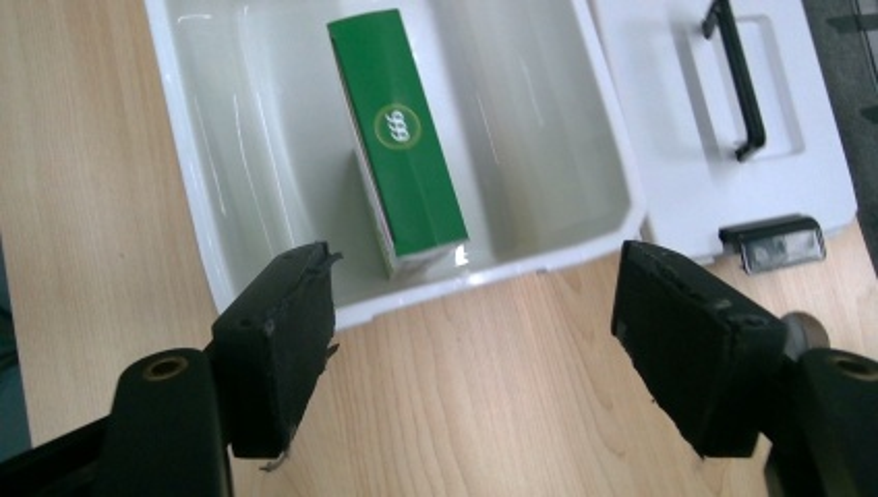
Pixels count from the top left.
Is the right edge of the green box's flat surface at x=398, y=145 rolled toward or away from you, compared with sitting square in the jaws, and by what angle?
away by 5°
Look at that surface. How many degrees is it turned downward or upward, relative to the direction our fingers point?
up by 25°
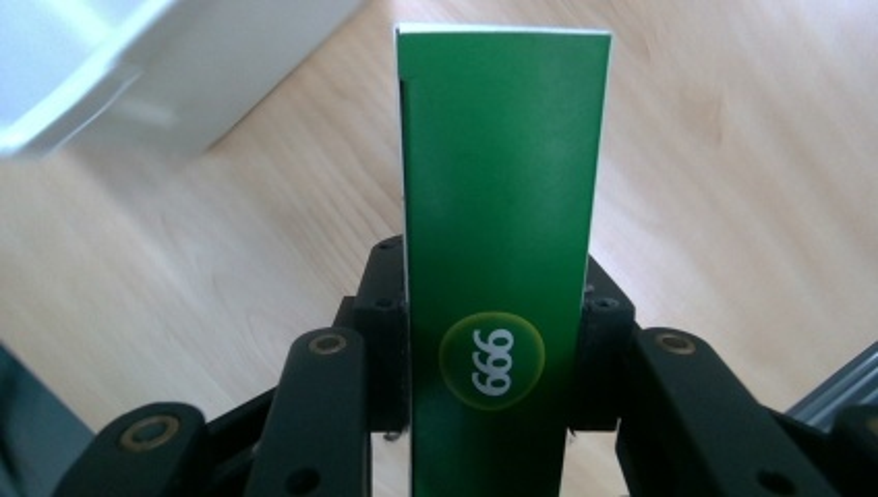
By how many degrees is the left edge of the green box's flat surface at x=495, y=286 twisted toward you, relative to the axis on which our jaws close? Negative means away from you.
-1
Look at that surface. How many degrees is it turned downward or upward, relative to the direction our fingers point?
up by 2°
